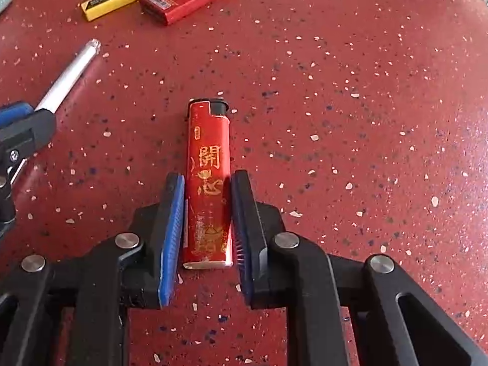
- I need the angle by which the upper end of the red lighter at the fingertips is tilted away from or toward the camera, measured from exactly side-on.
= away from the camera by 27 degrees
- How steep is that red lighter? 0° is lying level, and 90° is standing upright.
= 2 degrees
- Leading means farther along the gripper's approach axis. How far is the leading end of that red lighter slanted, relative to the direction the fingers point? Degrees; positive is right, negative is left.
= 0
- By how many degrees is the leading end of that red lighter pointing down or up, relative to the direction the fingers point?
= up by 35 degrees
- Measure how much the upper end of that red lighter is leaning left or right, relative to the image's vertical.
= 0 degrees
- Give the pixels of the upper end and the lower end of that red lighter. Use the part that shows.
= (208, 98) and (208, 269)
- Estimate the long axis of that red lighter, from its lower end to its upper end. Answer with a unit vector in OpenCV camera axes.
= x=-0.06, y=-0.91, z=0.42
